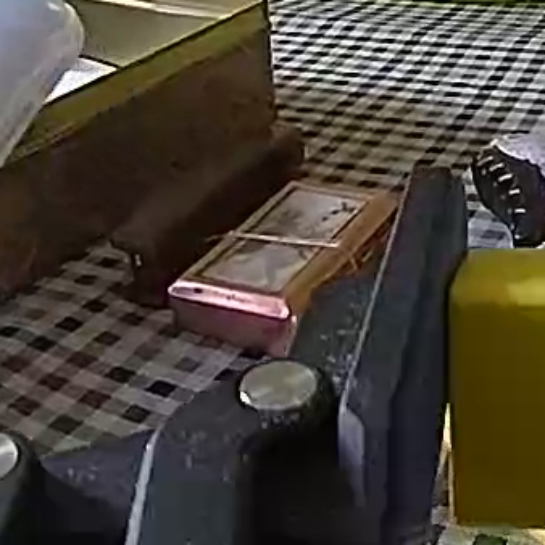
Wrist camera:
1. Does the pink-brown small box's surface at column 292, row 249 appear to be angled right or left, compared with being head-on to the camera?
left
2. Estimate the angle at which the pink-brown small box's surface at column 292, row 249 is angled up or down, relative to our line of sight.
61 degrees up
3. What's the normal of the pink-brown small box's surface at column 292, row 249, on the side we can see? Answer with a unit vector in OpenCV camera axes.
(-0.12, -0.86, -0.50)
